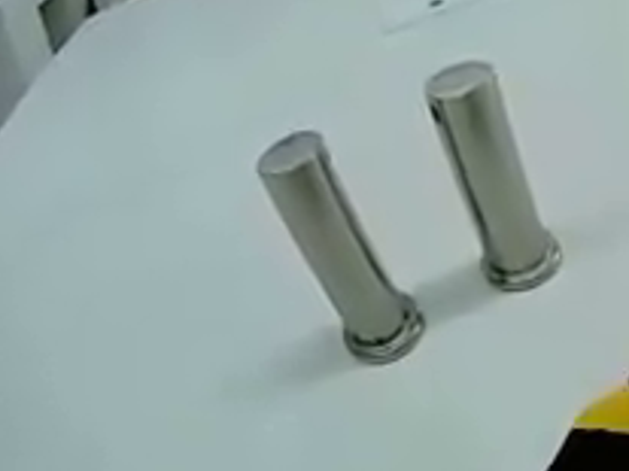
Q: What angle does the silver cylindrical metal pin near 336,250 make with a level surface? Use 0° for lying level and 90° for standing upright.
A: 89°
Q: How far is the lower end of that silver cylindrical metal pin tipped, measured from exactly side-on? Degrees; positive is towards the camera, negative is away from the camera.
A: -34
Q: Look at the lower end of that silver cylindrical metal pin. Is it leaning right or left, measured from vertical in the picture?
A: right
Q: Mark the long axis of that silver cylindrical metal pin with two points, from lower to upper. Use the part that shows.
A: 401,355 and 281,139
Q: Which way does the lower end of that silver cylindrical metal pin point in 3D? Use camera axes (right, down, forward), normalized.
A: [0.43, 0.75, 0.51]
